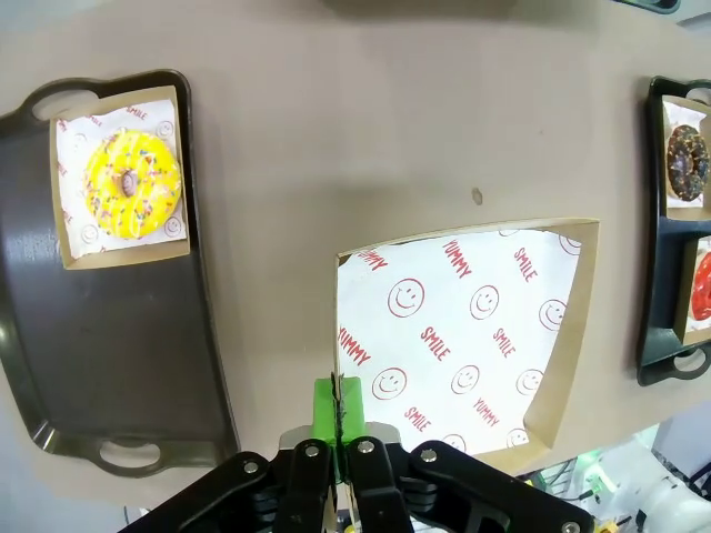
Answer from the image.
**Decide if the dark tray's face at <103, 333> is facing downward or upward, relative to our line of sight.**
downward

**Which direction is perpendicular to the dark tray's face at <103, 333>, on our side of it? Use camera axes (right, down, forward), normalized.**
[0.11, 0.20, -0.97]

